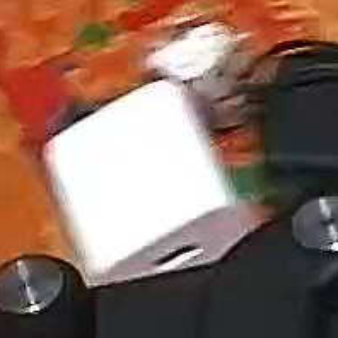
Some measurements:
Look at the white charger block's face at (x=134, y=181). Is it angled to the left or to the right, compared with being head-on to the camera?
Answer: To the left.
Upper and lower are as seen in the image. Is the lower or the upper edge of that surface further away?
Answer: The upper edge.
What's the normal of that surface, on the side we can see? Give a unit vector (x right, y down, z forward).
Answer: [-0.41, -0.48, -0.78]
